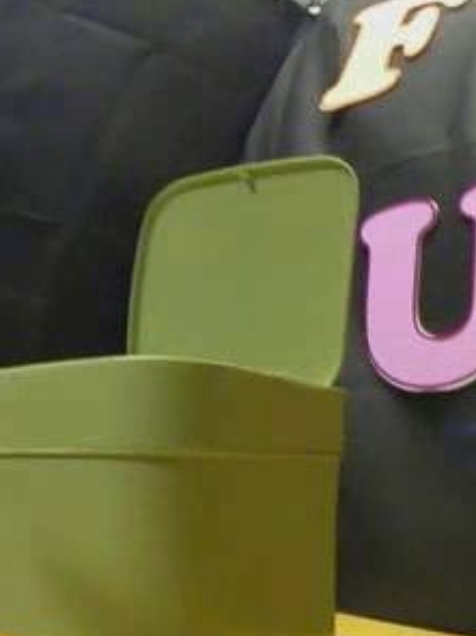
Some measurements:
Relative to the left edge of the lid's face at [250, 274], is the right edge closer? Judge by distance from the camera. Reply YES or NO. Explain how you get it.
Normal (right, down, forward): [-0.49, -0.08, -0.87]
Result: YES
